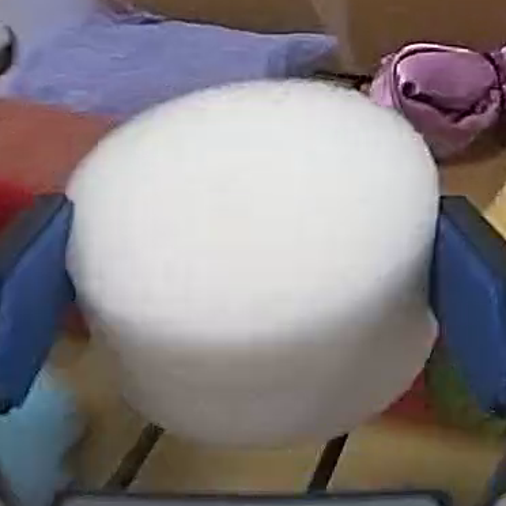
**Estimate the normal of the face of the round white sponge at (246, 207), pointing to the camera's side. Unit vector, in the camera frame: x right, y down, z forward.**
(-0.08, -0.62, -0.78)

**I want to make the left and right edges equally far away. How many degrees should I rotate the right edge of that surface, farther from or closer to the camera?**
Turn it farther from the camera by 6°

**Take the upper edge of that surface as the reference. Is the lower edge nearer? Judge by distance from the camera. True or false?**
True

